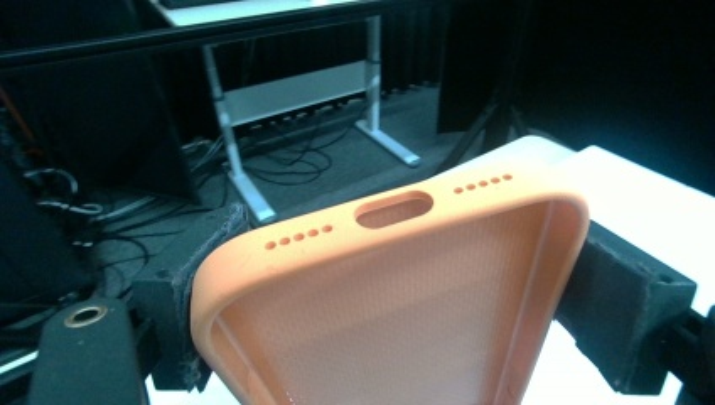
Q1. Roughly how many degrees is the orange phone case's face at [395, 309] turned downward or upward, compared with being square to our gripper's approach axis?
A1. Downward by 18 degrees

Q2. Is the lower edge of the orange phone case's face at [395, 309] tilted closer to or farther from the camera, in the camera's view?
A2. Farther from the camera

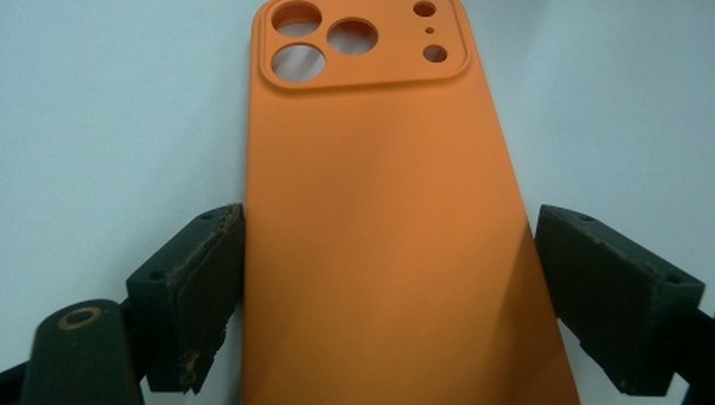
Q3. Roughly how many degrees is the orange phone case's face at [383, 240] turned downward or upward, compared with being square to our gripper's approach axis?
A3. Upward by 39 degrees

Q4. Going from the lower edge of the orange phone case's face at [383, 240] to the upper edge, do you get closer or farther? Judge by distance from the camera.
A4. Farther

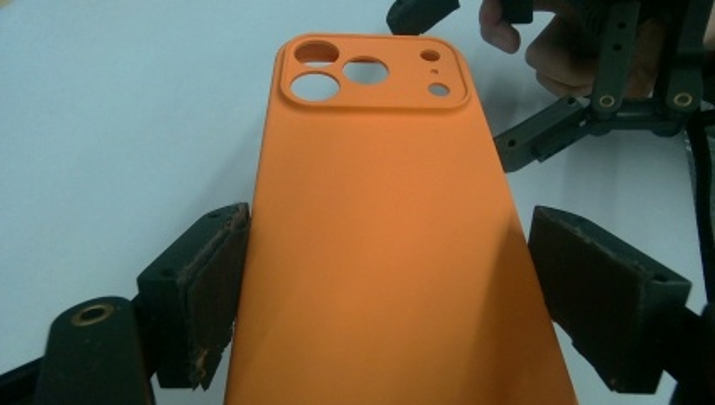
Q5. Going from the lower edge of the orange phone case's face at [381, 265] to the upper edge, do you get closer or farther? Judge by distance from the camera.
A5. Farther

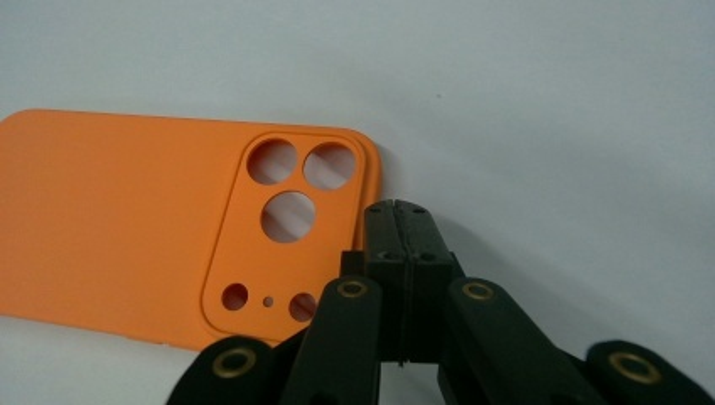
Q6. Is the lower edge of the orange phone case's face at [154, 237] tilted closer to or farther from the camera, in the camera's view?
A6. Closer to the camera

